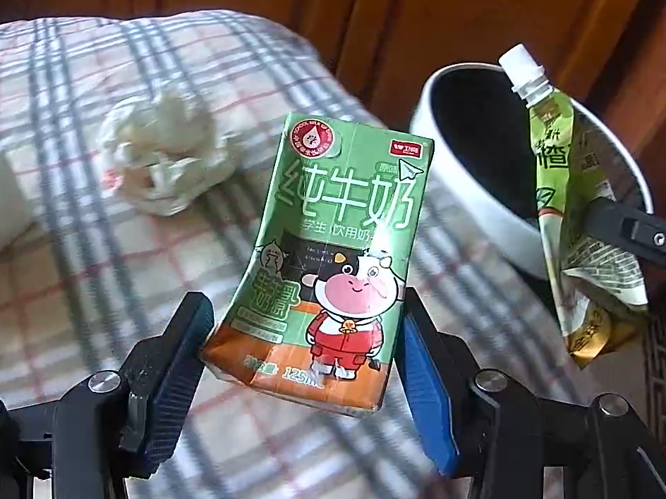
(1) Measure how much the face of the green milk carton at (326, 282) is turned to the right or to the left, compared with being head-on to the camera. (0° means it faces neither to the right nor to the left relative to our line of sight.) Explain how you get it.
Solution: Normal (right, down, forward): (-0.01, -0.40, -0.92)
Result: 1° left
